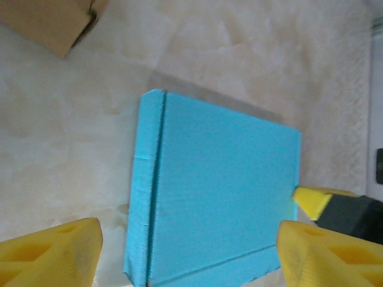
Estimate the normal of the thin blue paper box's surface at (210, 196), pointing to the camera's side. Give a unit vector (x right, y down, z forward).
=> (0.65, 0.03, -0.76)
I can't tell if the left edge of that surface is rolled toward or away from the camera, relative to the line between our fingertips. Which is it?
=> Toward
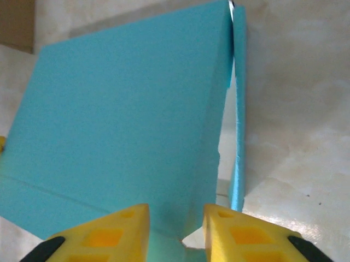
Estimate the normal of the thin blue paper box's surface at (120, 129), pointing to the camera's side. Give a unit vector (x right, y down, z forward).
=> (-0.45, -0.30, -0.84)
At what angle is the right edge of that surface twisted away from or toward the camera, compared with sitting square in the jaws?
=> 27° toward
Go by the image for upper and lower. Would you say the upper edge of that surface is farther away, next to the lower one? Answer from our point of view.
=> Yes
